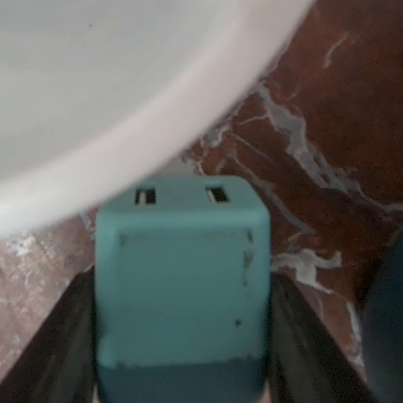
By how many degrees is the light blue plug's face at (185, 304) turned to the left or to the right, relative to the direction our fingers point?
right by 8 degrees
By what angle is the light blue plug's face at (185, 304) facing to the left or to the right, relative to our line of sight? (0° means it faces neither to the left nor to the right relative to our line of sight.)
right by 9 degrees
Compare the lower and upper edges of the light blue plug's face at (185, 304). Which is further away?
lower
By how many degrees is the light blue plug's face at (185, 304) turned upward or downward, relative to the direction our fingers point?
up by 27 degrees
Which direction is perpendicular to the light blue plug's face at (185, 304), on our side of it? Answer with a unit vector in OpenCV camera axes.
[0.18, 0.29, -0.94]
